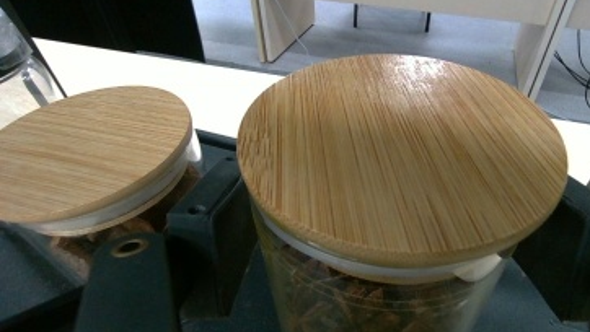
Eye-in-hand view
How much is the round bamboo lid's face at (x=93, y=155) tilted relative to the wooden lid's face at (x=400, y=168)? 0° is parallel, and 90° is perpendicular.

1°

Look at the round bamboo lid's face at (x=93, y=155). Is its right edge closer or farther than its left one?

closer

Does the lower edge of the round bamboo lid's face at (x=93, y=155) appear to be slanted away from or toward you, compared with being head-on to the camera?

toward me

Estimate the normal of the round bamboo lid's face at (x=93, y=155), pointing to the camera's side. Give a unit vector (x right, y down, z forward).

x=-0.10, y=-0.70, z=-0.70

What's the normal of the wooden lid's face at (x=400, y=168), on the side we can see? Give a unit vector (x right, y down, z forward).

x=-0.09, y=-0.70, z=-0.71

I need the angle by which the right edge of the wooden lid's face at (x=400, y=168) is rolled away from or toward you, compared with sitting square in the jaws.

0°

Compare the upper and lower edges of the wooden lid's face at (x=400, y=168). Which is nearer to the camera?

the lower edge

